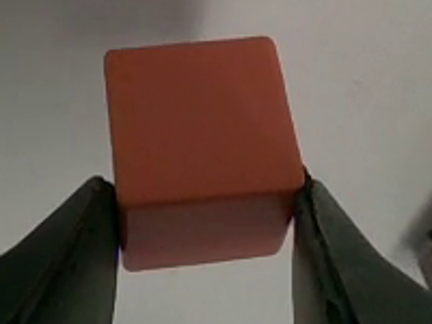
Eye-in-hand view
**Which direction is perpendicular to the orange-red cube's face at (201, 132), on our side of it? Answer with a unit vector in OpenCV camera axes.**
[0.06, -0.43, -0.90]

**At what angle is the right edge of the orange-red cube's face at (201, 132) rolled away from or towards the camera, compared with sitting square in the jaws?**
away by 5 deg

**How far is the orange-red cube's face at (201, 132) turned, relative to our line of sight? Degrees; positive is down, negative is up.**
-28

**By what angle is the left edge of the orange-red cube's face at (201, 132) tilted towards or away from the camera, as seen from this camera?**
towards by 3 deg

